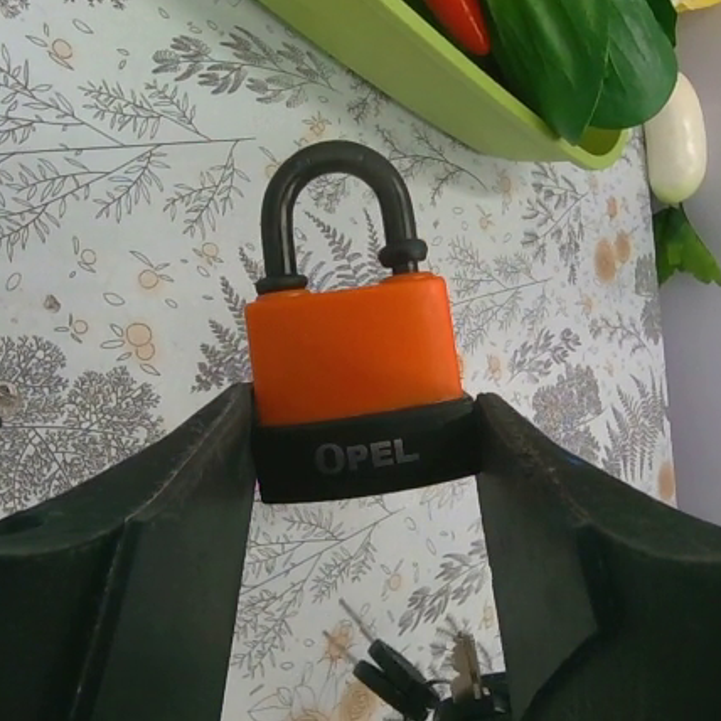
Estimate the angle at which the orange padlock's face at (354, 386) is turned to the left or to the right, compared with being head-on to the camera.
6 degrees left
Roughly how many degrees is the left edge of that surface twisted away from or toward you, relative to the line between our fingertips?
4 degrees away
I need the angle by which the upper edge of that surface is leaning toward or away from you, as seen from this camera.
3 degrees toward
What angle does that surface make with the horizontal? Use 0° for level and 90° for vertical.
49 degrees
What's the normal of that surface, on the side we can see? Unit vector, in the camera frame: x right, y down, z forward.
[-0.09, 0.02, -1.00]
